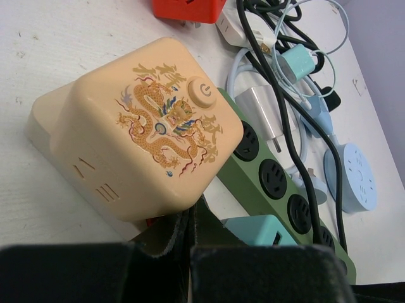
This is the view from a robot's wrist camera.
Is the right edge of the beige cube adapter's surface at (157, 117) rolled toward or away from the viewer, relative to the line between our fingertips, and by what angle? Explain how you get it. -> Normal (right, down, forward): [0.52, -0.25, -0.82]
Line between the fingertips: [1.00, 0.00, 0.00]
Result: Away from the viewer by 31°.
